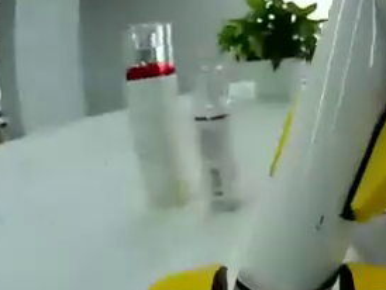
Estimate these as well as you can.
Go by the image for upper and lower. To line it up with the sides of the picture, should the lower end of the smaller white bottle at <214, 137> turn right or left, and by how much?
Turn it 5 degrees left
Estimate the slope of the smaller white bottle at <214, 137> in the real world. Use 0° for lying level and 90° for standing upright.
86 degrees
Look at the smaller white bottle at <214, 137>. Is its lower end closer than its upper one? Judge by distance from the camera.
No
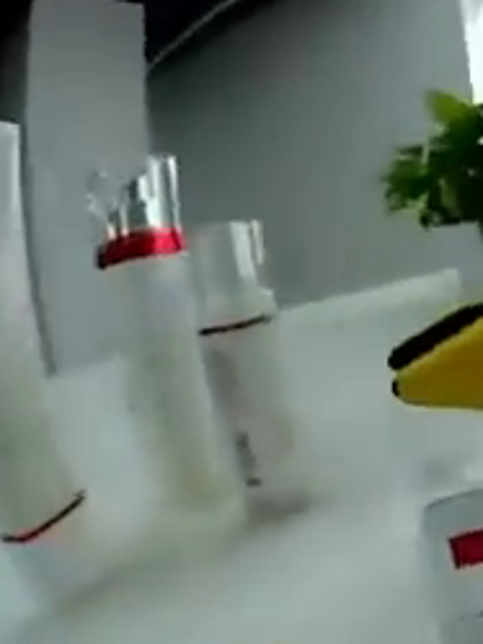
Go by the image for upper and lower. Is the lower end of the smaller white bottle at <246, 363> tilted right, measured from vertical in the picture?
Yes
